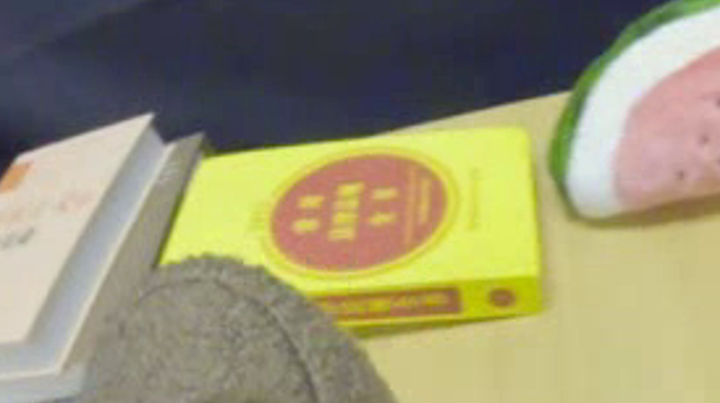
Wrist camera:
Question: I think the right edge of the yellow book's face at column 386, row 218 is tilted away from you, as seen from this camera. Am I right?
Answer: no

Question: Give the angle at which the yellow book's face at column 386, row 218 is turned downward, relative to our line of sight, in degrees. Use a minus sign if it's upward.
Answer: -48

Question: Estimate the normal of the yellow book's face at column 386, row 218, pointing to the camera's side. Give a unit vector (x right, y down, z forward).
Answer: [-0.20, -0.74, -0.64]

